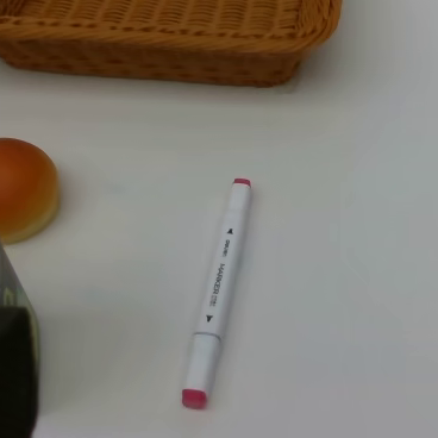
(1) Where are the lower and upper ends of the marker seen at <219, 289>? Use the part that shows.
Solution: <192, 408> and <244, 179>
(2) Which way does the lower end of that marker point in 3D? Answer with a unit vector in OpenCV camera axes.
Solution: [-0.19, 0.76, -0.62]
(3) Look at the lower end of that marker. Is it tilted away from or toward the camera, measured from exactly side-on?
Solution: Toward
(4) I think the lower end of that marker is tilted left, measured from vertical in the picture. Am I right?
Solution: Yes
